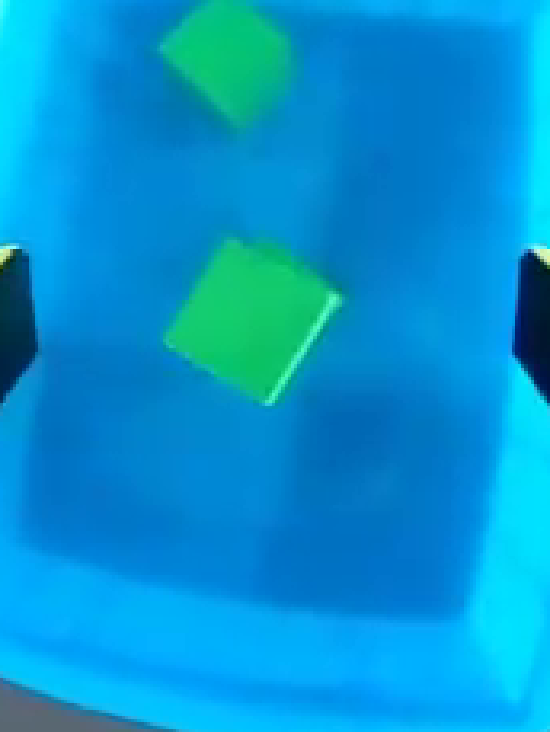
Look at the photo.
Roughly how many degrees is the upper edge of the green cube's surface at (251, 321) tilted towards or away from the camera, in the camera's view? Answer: 0°
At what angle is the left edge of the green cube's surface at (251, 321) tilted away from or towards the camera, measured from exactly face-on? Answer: 6° away
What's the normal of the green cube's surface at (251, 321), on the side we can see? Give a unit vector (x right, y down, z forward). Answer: (-0.08, 0.07, -1.00)
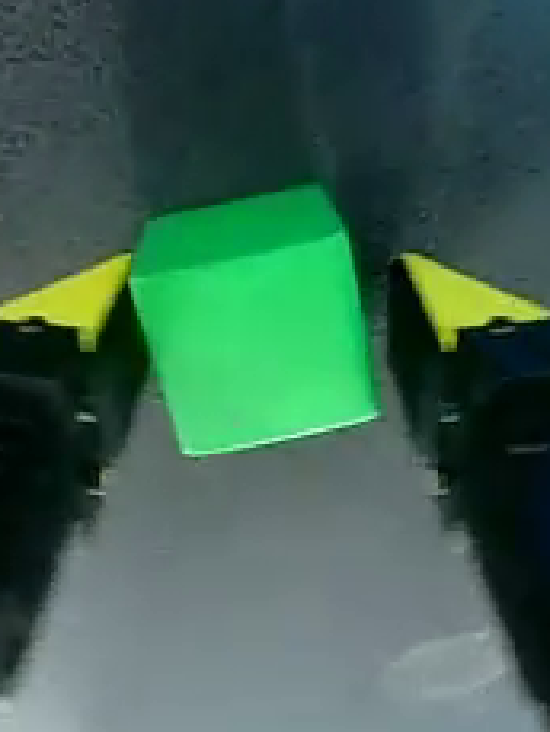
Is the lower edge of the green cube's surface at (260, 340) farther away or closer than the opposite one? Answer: farther away
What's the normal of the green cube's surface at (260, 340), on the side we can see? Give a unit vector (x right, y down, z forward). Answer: (0.03, 0.47, -0.88)
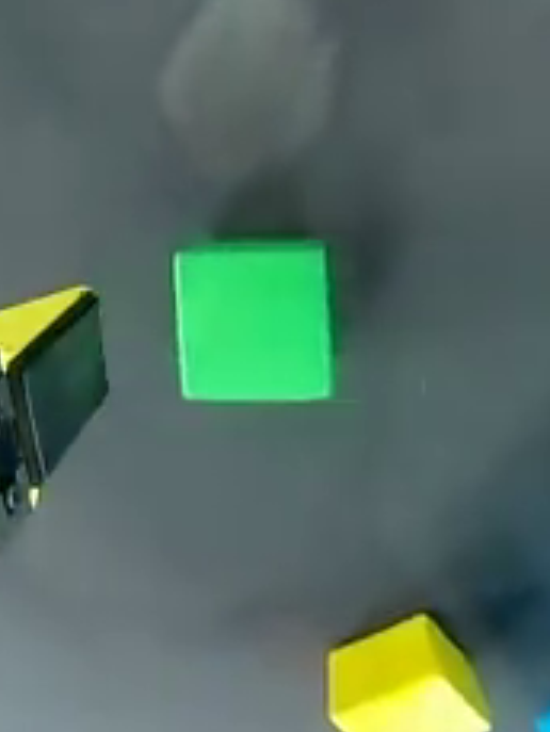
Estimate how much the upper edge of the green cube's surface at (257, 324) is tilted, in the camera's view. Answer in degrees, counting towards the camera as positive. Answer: 12
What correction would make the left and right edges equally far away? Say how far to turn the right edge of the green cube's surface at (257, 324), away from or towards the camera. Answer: turn it 7° away from the camera
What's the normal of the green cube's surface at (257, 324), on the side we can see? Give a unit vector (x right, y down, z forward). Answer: (-0.10, 0.27, -0.96)
